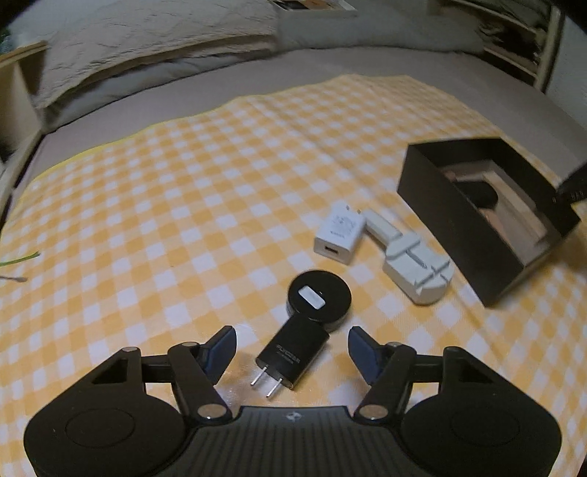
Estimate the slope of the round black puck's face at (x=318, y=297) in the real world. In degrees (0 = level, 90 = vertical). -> 6°.
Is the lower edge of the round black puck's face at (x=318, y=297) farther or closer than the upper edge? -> Closer.
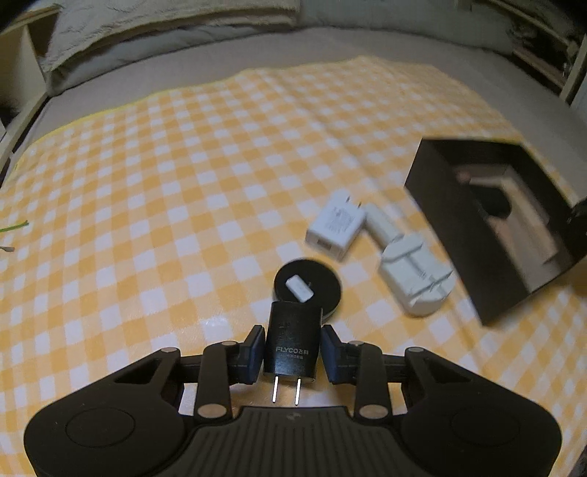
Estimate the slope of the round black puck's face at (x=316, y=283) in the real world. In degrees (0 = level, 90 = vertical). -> 6°.
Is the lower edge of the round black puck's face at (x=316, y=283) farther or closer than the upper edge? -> Closer.
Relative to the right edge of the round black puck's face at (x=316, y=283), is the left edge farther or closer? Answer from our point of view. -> Closer.
